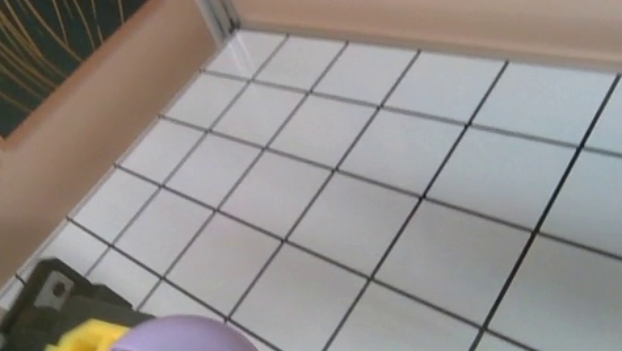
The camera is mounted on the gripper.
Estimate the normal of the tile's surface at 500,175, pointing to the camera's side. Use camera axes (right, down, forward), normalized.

[-0.26, -0.63, -0.73]

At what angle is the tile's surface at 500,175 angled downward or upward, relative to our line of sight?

39° up.

